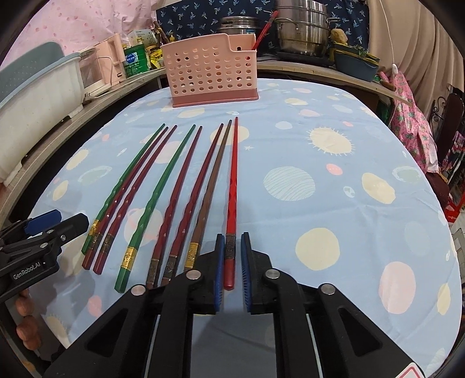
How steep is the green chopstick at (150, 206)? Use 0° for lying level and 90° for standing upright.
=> 0°
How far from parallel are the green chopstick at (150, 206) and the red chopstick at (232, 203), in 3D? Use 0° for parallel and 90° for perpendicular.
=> 5°
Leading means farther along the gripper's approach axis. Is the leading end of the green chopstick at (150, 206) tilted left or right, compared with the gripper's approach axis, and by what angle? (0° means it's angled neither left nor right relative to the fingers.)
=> 8° right
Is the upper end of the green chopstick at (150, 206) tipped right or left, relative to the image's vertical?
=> Right
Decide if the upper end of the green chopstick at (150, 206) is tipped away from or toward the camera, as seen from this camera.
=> Away
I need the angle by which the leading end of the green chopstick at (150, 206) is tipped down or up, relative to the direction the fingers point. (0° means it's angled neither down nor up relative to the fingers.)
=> 34° up
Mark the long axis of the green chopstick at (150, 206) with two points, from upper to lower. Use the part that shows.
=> (194, 124) and (118, 292)
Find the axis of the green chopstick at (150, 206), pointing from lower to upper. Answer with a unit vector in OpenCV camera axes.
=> x=0.12, y=-0.73, z=0.68
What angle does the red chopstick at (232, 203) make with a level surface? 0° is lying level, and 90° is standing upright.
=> 0°
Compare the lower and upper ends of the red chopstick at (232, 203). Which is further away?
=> Upper
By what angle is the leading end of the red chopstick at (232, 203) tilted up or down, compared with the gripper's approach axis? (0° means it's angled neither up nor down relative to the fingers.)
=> 34° up
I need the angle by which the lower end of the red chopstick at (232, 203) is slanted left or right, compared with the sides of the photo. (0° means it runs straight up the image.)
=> 3° left
